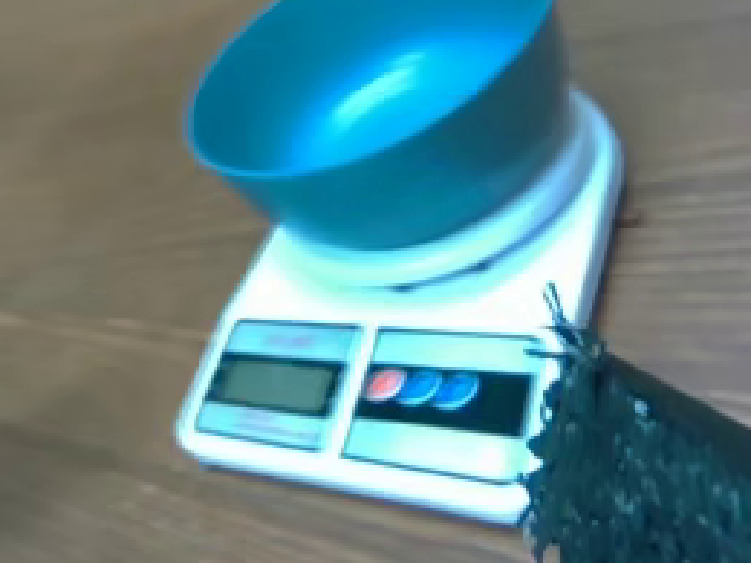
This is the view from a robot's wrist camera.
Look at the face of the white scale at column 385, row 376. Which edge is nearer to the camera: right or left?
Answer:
The right edge.
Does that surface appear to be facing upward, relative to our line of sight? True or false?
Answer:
True.
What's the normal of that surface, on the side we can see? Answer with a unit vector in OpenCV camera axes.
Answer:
[-0.42, -0.58, -0.70]
